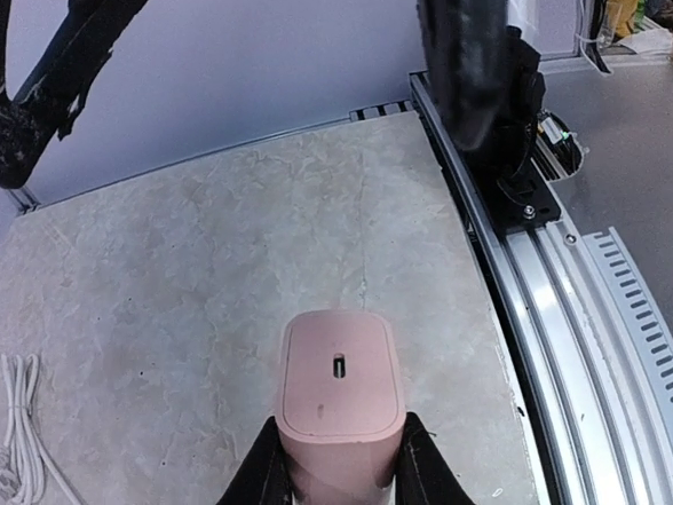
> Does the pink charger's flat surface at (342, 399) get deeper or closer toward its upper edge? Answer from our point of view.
Deeper.
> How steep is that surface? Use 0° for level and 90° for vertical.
18 degrees.
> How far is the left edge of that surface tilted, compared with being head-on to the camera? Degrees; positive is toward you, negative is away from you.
-2
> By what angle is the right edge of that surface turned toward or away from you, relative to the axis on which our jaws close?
1 degree toward.
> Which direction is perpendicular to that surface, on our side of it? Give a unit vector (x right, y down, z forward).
x=-0.04, y=-0.79, z=-0.61
